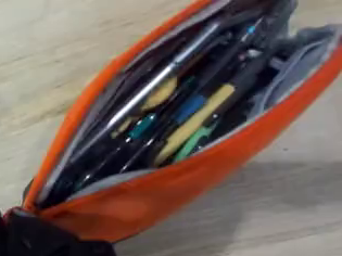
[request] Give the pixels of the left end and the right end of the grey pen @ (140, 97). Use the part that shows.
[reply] (71, 162) and (223, 19)
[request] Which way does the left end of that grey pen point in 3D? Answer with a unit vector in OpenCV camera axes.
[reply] [-0.68, 0.67, -0.29]
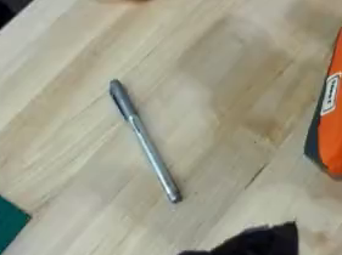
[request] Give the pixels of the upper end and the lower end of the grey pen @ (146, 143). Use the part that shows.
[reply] (112, 80) and (178, 201)
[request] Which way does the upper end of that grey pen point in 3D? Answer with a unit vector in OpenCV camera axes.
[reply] [-0.41, -0.77, 0.48]
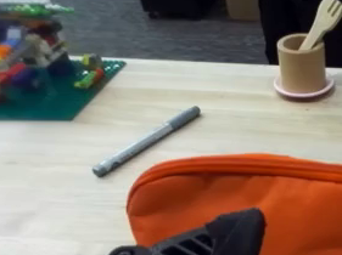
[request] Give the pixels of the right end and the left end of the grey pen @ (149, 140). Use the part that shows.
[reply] (199, 108) and (95, 174)
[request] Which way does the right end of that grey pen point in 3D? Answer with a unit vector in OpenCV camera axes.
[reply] [0.72, -0.50, 0.49]
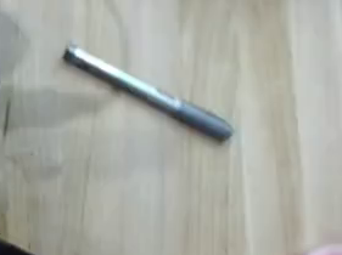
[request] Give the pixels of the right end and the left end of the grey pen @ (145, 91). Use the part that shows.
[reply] (231, 134) and (65, 52)
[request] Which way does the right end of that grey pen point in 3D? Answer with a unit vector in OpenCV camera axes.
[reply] [0.85, 0.49, 0.16]
